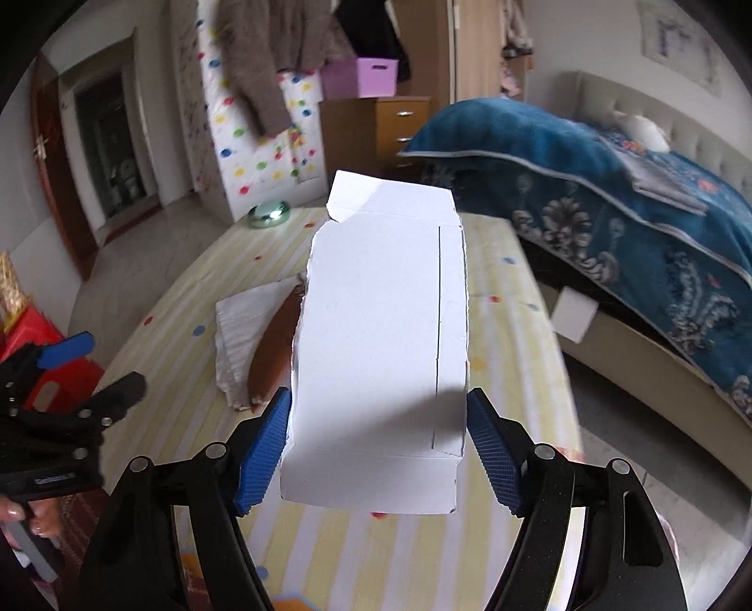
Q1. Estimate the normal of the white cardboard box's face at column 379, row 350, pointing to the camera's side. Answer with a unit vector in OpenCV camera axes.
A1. x=0.06, y=-0.40, z=-0.91

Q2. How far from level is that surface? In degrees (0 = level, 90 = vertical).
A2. 26 deg

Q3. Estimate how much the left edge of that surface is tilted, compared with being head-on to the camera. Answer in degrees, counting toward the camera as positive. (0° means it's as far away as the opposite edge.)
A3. 4

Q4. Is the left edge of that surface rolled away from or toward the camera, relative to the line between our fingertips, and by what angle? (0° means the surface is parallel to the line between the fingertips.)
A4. toward by 4 deg

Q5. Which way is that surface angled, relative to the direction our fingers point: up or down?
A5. up

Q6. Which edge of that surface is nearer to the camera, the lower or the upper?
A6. lower

